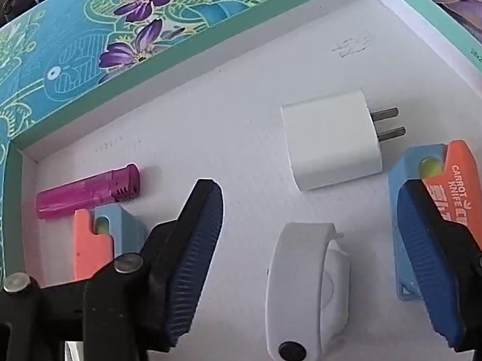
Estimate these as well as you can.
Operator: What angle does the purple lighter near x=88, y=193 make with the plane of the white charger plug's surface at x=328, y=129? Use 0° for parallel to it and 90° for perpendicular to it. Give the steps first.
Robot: Ends: right x=141, y=177; left x=35, y=208
Axis, left to right (right, down, forward): (0.93, -0.29, -0.24)
Other normal: (-0.30, -0.39, -0.87)
Result: 3°
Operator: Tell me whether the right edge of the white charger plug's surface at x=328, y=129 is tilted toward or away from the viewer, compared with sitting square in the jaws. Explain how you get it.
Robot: Normal (right, down, forward): (-0.30, -0.39, -0.87)
Line between the fingertips: (0.99, 0.02, -0.16)
Result: toward the viewer
